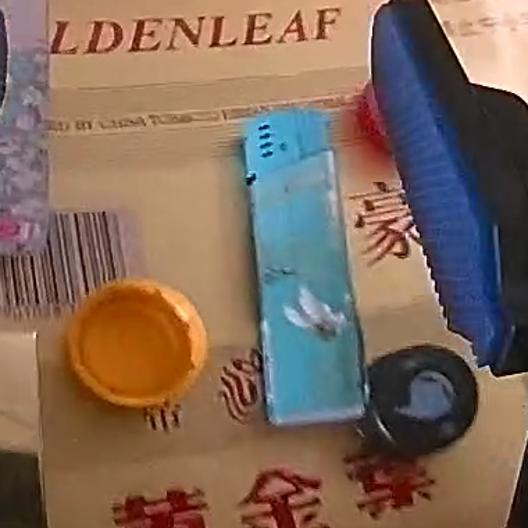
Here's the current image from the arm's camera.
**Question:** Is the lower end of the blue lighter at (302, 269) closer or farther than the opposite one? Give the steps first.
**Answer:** Ends: lower (319, 427); upper (283, 109)
Axis, upper to lower (right, down, forward): x=0.09, y=0.96, z=-0.25
Result: closer

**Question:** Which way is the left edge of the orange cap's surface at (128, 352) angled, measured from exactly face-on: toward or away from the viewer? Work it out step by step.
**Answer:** Normal (right, down, forward): x=0.31, y=-0.20, z=-0.93
Result: toward the viewer

